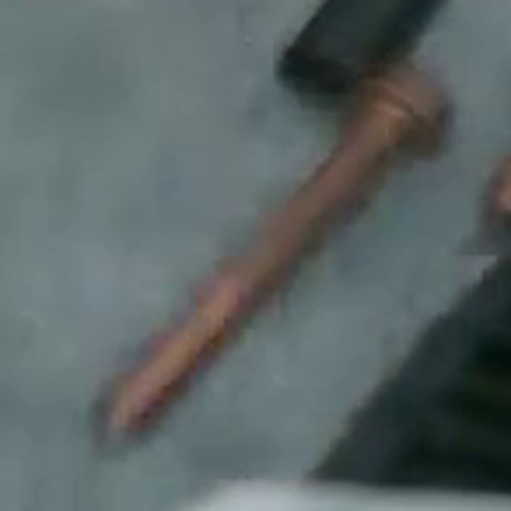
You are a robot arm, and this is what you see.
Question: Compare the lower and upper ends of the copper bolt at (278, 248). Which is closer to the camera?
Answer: Lower.

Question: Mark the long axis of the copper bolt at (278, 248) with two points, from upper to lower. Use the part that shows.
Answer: (432, 78) and (107, 437)

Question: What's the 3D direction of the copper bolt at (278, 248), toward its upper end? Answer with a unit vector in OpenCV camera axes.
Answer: (0.61, -0.72, 0.33)

